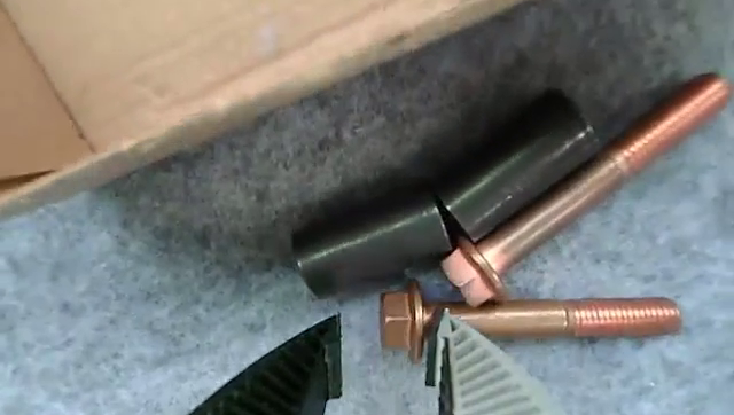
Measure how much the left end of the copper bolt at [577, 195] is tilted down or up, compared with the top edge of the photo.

Down by 37°

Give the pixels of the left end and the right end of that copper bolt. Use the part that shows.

[455, 287] and [727, 82]

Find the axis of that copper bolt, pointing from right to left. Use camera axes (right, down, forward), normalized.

[-0.79, 0.62, 0.03]

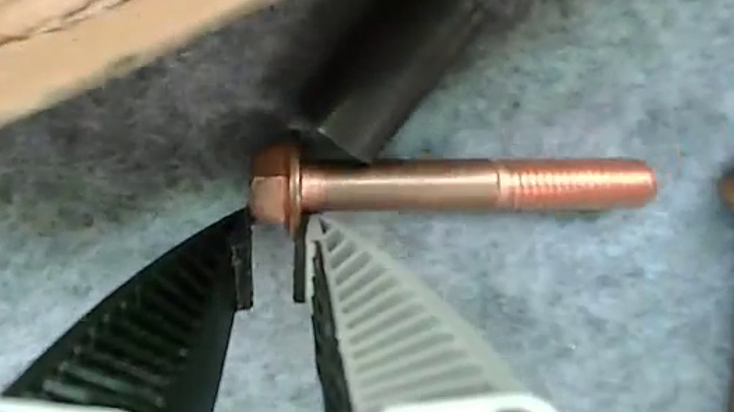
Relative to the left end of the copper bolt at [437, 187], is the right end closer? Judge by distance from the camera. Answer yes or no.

No

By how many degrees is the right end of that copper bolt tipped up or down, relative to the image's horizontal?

Up by 2°

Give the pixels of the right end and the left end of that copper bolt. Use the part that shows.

[656, 181] and [249, 192]

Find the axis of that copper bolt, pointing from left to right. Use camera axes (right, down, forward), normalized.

[0.99, -0.04, 0.13]

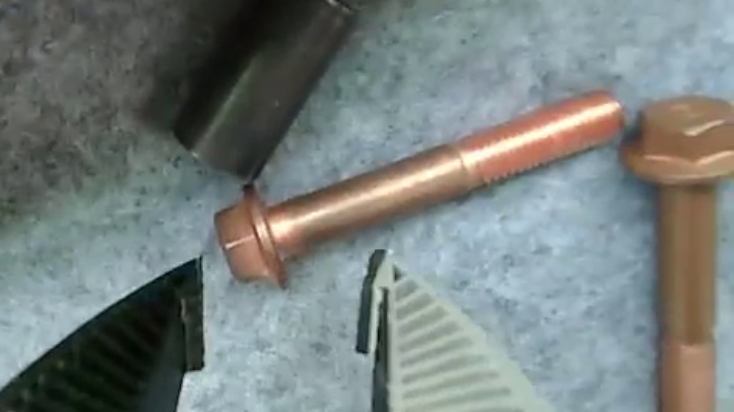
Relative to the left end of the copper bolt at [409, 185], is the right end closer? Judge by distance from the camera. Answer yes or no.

No

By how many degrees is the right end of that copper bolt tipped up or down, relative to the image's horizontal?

Up by 21°

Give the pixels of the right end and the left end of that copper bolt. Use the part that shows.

[621, 106] and [224, 254]

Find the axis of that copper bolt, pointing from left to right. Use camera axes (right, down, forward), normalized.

[0.93, -0.36, 0.08]

